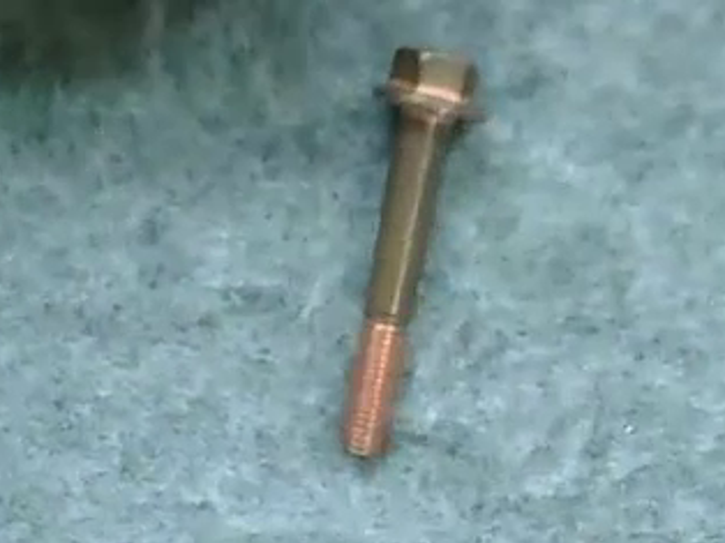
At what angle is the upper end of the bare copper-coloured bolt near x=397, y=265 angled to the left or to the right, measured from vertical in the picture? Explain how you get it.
Ends: upper x=438, y=52; lower x=361, y=456
Result: Right by 11°.
